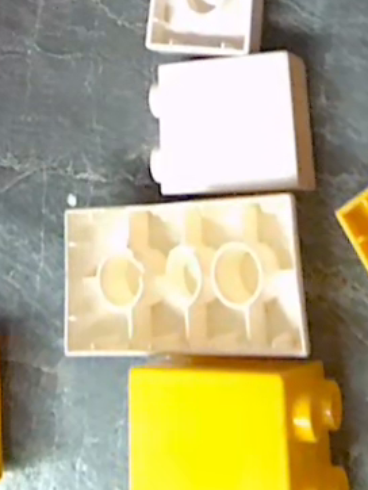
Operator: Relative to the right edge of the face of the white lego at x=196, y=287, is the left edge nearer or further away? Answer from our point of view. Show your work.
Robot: Normal (right, down, forward): [-0.41, -0.06, -0.91]
Result: Further away.
